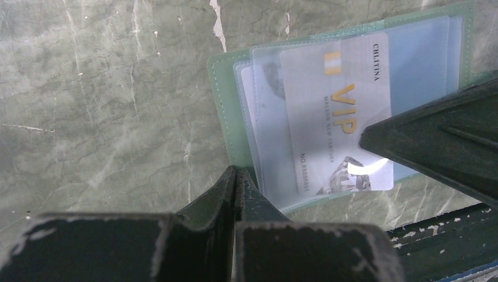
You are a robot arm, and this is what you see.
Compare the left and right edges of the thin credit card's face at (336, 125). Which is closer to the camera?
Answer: Left.
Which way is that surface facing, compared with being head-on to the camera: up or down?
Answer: Down.
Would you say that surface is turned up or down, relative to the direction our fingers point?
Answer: Up.
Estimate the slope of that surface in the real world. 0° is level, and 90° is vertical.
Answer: 7 deg.
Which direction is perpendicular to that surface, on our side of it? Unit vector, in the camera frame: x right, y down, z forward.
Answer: x=0.07, y=0.25, z=-0.96
